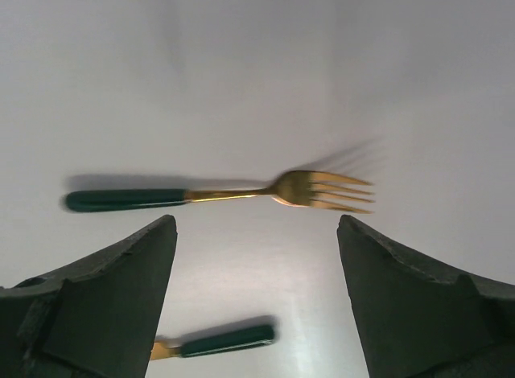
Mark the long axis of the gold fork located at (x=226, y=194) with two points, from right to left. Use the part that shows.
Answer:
(x=372, y=186) and (x=65, y=203)
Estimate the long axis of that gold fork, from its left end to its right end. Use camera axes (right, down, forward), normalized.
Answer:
(0.99, -0.06, -0.10)
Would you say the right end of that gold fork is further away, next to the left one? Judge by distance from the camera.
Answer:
No
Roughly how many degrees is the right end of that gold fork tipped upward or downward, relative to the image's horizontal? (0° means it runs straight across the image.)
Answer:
Up by 3 degrees
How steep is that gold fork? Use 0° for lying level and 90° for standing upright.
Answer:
1 degree
